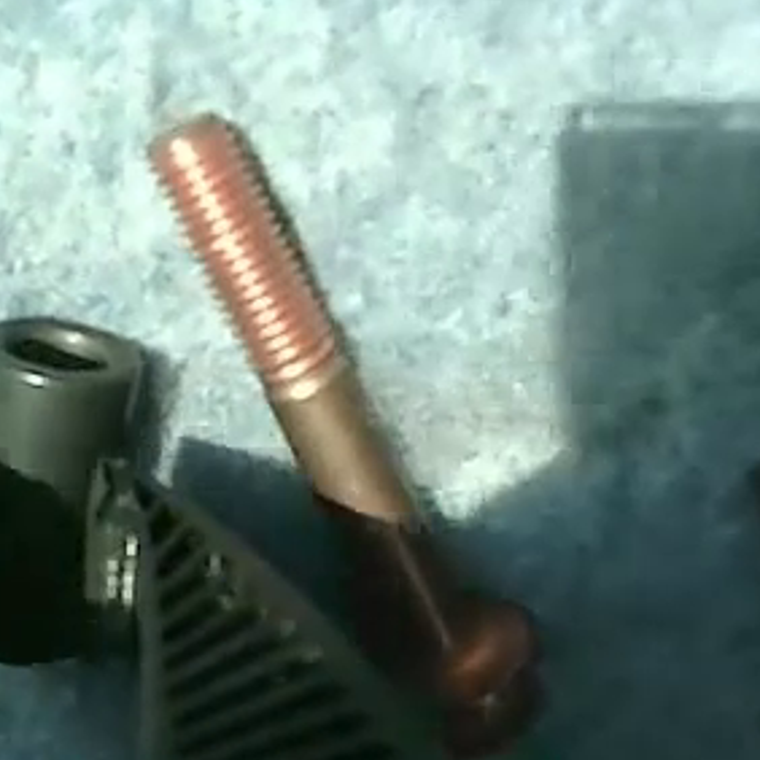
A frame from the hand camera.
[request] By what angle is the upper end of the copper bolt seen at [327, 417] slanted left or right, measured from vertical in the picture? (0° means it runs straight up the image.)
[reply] left by 25 degrees
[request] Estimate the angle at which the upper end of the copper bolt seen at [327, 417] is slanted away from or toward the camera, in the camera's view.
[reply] toward the camera by 23 degrees
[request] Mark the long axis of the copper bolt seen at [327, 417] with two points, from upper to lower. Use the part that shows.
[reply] [187, 120] and [485, 751]
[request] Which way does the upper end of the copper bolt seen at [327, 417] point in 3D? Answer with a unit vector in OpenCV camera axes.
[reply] x=-0.37, y=-0.86, z=-0.35
